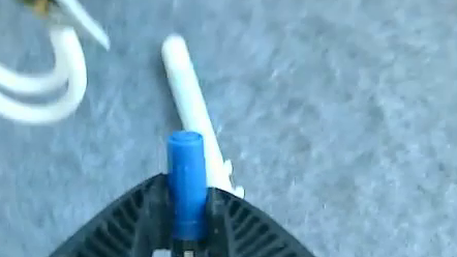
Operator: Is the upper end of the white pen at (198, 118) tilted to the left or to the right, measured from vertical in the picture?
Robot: Left.
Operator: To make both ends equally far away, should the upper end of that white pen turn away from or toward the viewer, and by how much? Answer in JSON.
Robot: {"turn": "toward", "degrees": 10}
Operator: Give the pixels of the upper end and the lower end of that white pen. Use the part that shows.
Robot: (165, 37) and (231, 200)
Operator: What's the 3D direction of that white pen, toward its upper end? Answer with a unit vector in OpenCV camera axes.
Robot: [-0.38, -0.92, 0.12]
